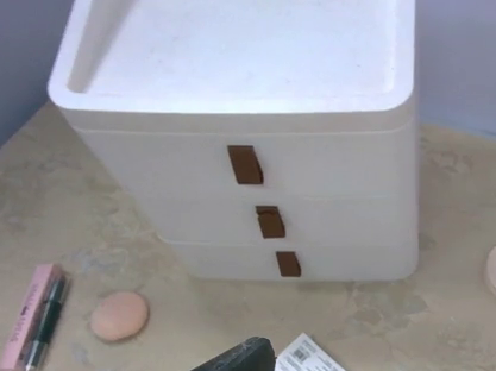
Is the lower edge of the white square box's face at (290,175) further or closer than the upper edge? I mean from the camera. further
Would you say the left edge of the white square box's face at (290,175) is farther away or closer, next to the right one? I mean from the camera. farther away
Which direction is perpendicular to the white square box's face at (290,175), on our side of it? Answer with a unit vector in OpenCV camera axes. x=-0.18, y=0.76, z=-0.62
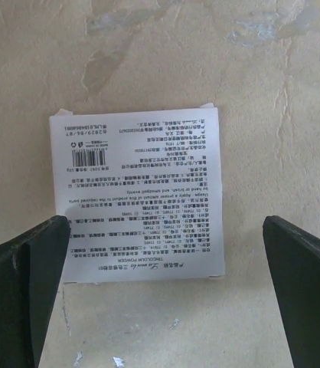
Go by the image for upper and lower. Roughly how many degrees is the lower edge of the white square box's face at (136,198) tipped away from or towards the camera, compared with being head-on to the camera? away from the camera by 6 degrees
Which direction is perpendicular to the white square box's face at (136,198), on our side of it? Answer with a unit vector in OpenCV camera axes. x=-0.04, y=0.06, z=-1.00
